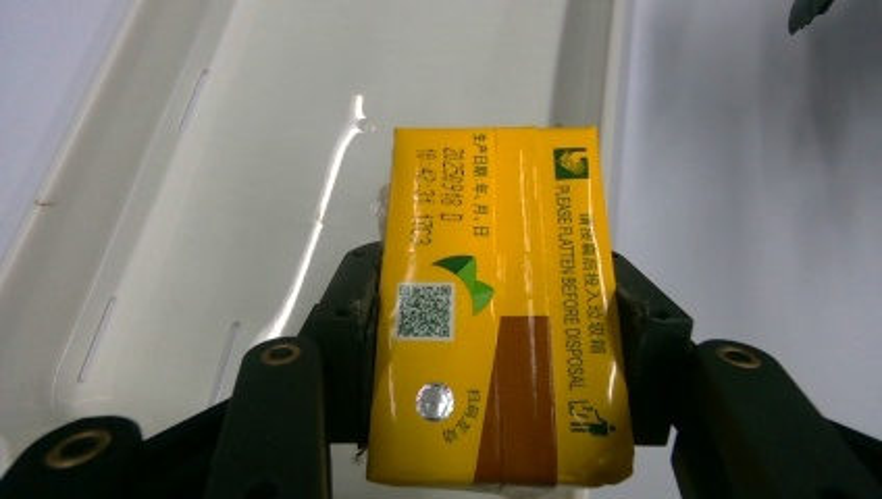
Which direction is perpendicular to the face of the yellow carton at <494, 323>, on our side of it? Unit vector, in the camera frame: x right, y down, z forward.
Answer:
x=-0.02, y=-0.36, z=-0.93
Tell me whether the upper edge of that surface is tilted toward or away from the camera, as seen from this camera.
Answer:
away
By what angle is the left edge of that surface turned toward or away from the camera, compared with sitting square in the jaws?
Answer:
1° away
